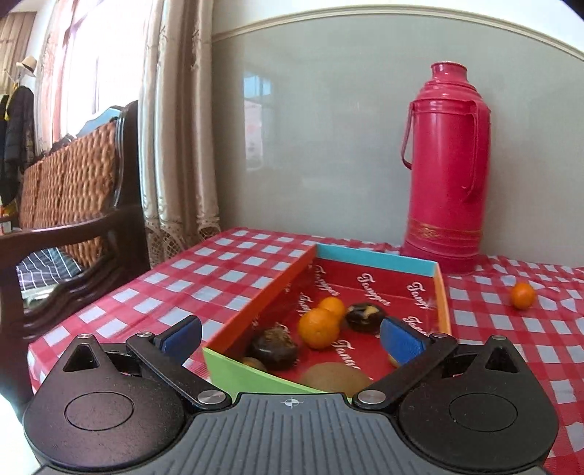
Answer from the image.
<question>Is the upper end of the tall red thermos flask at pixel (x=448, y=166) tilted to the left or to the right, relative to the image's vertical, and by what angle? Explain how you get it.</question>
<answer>Ends: upper (x=444, y=61); lower (x=437, y=271)
Result: 2 degrees to the right.</answer>
